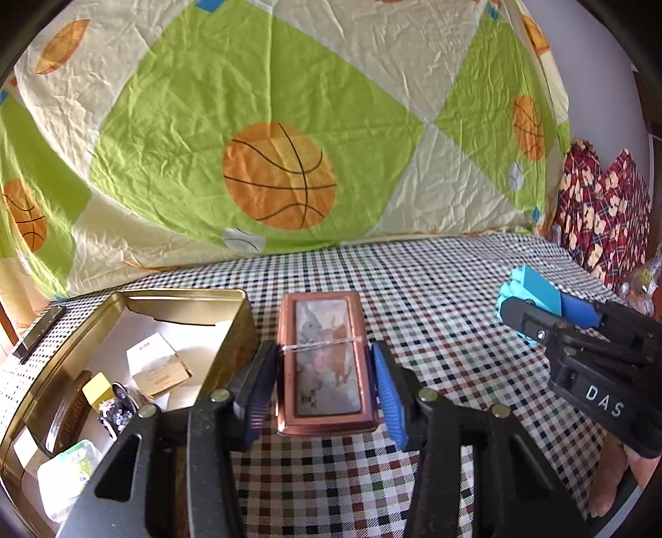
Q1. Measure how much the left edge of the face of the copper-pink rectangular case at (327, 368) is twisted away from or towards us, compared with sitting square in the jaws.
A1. 0°

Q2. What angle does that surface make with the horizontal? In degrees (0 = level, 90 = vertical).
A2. 20°

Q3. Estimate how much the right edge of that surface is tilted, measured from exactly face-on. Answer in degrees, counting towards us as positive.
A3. -2

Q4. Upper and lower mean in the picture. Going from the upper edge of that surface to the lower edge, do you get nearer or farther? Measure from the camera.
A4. Nearer

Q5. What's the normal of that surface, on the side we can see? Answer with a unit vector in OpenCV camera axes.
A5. [0.04, -0.67, -0.74]

